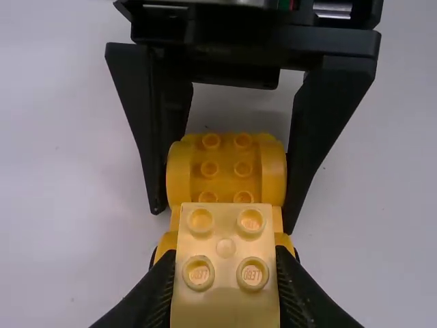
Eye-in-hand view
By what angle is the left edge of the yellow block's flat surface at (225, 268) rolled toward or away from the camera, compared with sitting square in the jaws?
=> Away from the camera by 1 degree.
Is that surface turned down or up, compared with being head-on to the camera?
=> Up.
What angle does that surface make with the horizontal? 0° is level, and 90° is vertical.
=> 2 degrees.
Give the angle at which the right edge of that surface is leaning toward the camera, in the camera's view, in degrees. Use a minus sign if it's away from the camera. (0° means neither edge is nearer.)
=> 2
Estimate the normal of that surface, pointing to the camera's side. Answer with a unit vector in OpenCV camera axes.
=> x=-0.05, y=-0.52, z=-0.85
